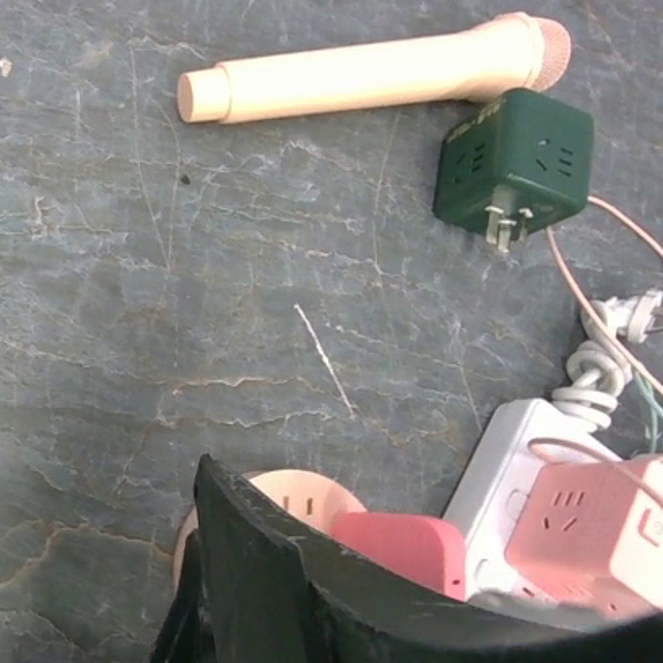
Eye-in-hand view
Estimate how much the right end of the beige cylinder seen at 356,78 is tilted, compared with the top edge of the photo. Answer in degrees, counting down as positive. -7
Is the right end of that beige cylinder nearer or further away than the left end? Further away.
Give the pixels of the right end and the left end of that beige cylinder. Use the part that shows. 569,53 and 178,99
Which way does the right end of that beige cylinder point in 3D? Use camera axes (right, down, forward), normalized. (0.85, -0.16, 0.50)
